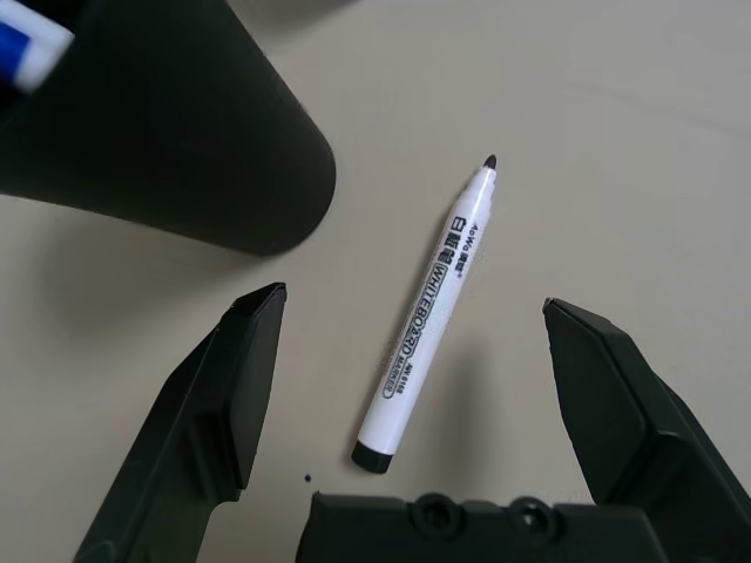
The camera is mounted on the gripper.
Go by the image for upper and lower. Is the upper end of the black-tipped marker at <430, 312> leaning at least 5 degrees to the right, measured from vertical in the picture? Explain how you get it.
Ends: upper <493, 155>; lower <366, 470>
Result: yes
